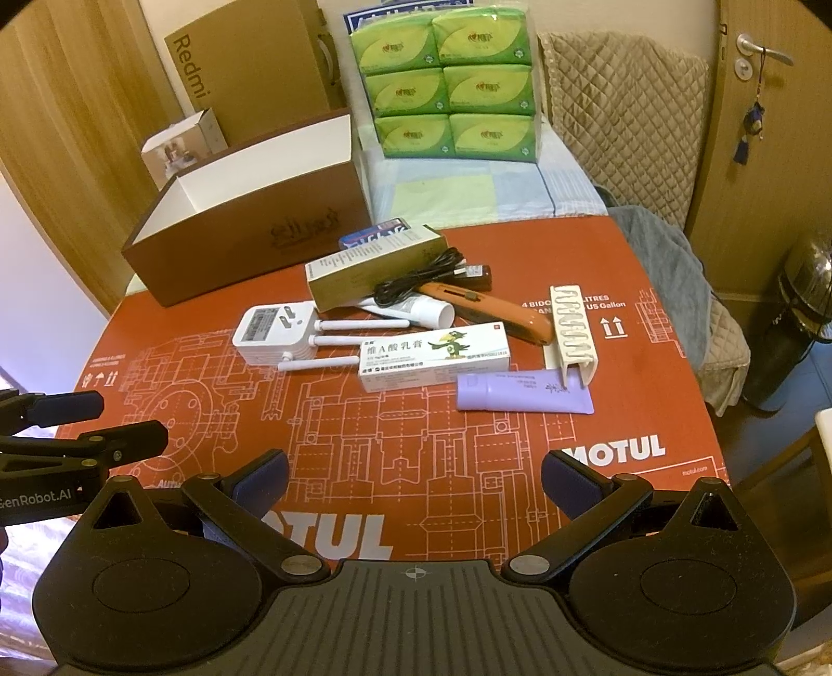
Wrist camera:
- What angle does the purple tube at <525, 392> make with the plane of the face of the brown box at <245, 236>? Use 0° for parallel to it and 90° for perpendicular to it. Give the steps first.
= Ends: left <457, 391>; right <594, 393>
Axis, right to left (right, down, forward): (-1.00, -0.03, 0.01)
Other normal: (0.15, 0.76, -0.63)
Result: 10°.
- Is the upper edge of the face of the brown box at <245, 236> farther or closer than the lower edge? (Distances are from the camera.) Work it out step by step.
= Normal (right, down, forward): (0.15, 0.76, -0.63)
Result: Closer.
